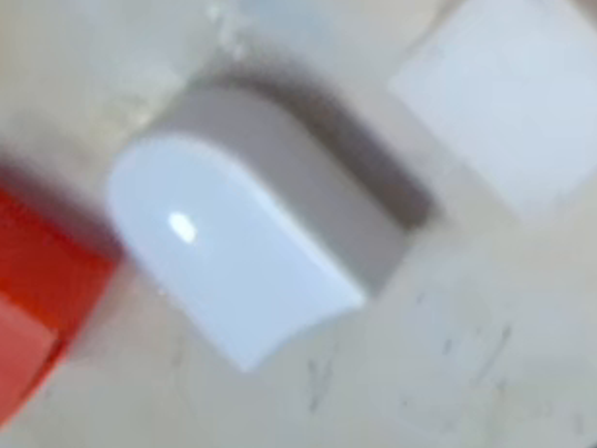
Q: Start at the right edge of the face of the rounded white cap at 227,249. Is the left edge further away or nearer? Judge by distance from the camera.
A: Further away
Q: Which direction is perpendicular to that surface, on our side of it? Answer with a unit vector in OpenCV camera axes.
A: x=-0.52, y=0.57, z=-0.63
